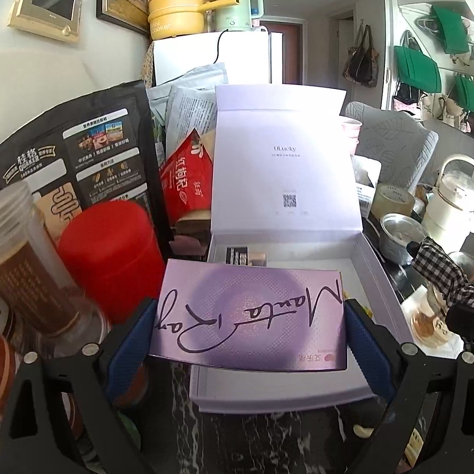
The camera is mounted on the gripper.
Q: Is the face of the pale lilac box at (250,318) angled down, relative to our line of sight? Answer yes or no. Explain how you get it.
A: Normal (right, down, forward): (-0.03, -0.52, -0.85)
Result: no
